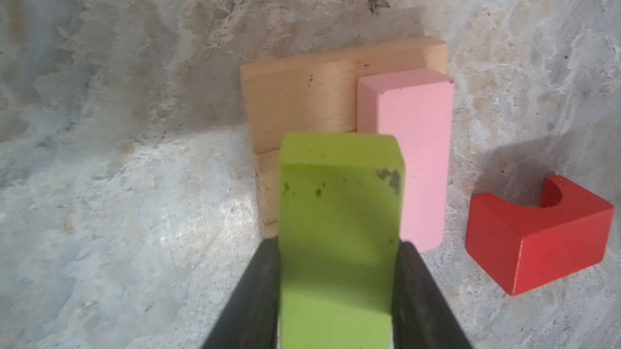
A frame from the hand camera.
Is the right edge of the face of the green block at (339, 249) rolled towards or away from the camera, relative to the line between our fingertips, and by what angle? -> 1° towards
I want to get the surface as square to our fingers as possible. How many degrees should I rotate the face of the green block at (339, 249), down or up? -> turn it 16° down
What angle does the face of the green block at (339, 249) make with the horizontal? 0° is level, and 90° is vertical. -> 21°
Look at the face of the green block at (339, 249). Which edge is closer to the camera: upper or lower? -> upper
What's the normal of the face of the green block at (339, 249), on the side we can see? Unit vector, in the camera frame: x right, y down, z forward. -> (-0.06, 0.48, -0.88)
